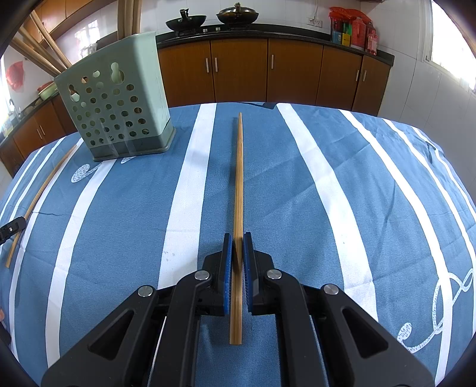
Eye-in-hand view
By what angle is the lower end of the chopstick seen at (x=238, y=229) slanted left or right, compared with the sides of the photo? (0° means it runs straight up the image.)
Left by 1°.
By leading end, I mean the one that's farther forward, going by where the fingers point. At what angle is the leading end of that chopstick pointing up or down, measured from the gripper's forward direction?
Up by 36°.
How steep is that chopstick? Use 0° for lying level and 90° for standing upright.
2°.
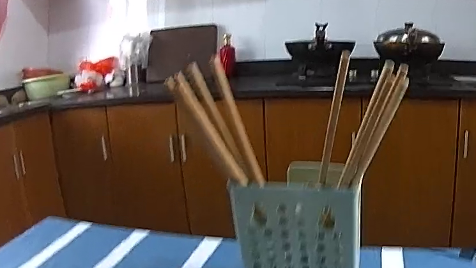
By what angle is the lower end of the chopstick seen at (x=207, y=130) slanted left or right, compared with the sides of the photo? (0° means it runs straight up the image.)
Right by 31°.
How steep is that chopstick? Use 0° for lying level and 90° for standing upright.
62°.
